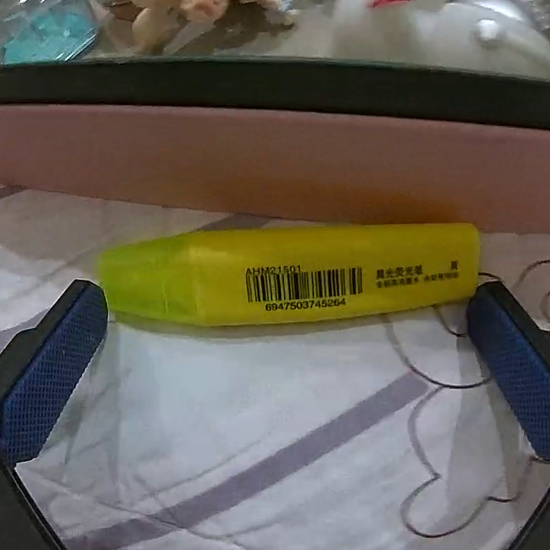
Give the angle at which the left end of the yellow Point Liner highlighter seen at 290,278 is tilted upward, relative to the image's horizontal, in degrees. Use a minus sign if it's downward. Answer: -5
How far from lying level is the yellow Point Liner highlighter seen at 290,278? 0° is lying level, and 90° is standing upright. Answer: 3°
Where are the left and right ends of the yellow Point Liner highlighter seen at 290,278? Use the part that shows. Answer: 99,287 and 480,254
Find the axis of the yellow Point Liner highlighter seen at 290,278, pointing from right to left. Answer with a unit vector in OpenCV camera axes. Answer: [-1.00, 0.08, 0.03]
